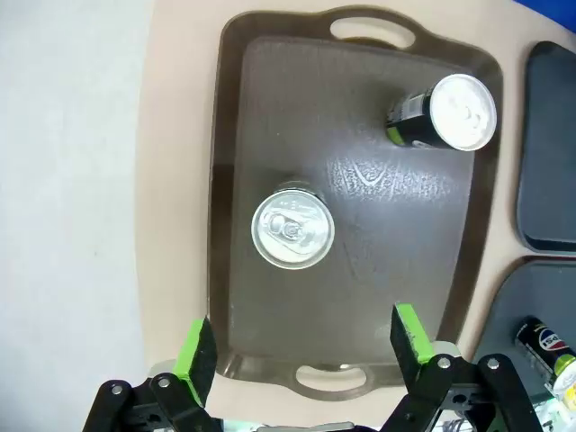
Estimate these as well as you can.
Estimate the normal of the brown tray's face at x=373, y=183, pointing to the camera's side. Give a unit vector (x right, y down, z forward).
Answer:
[-0.03, 0.21, -0.98]
